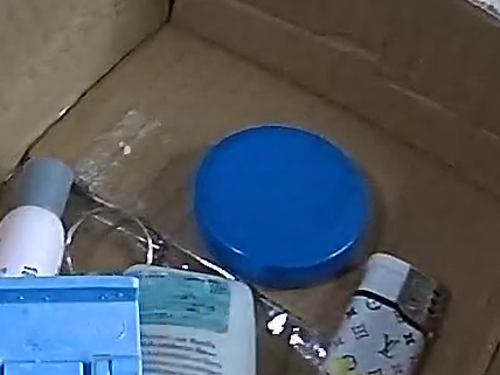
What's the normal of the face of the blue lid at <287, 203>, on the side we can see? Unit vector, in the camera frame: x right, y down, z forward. x=0.06, y=-0.57, z=-0.82
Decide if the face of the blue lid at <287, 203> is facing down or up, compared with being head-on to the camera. Up.
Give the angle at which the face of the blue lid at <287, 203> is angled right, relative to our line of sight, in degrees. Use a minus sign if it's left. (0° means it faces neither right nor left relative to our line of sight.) 7
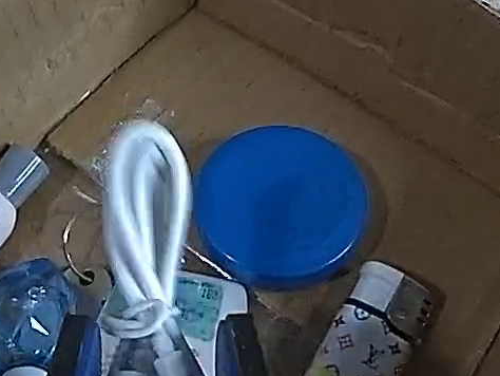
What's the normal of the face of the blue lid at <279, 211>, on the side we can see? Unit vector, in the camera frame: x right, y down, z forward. x=0.01, y=-0.46, z=-0.89
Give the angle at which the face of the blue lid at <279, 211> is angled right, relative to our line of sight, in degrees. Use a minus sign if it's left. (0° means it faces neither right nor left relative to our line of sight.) 3
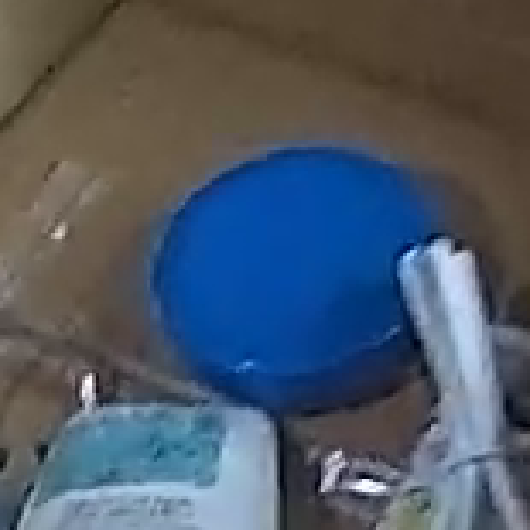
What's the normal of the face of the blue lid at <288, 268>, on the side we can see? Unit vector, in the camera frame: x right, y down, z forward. x=-0.22, y=-0.61, z=-0.76
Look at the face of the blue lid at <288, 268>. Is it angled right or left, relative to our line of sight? Left.
